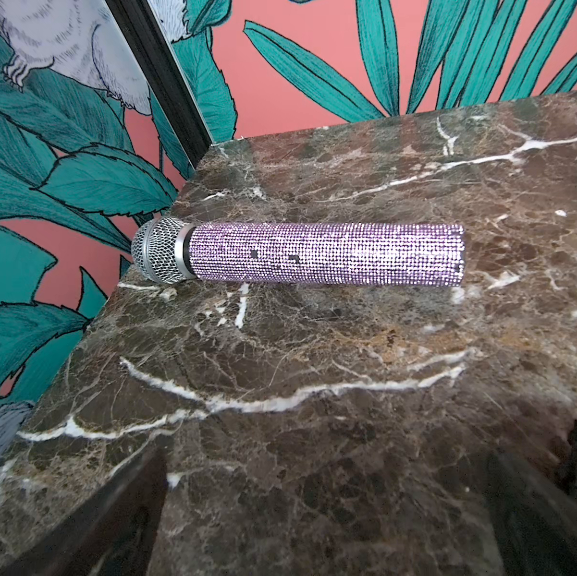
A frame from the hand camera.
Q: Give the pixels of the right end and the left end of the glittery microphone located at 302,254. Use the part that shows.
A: 464,256 and 131,253
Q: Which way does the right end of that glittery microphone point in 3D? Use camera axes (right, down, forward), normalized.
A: [0.93, 0.03, -0.37]
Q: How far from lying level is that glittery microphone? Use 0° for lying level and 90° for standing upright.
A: 2°
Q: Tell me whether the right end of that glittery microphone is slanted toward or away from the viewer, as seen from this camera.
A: toward the viewer
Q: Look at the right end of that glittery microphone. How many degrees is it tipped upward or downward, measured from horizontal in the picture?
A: 0°
